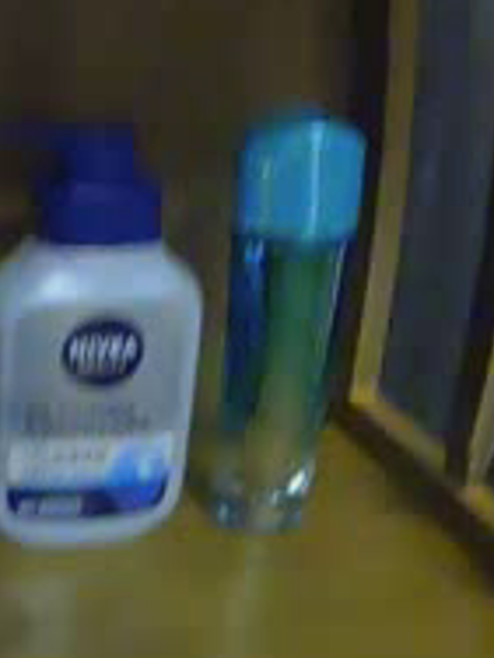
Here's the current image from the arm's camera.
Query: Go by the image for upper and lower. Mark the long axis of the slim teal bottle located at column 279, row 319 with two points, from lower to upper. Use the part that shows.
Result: column 237, row 527 and column 305, row 109
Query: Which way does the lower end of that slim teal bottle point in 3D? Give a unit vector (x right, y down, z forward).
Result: x=-0.13, y=0.90, z=0.42
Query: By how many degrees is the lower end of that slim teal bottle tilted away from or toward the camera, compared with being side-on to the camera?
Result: 25 degrees away
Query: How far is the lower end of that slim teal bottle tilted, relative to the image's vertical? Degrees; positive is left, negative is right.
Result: 9
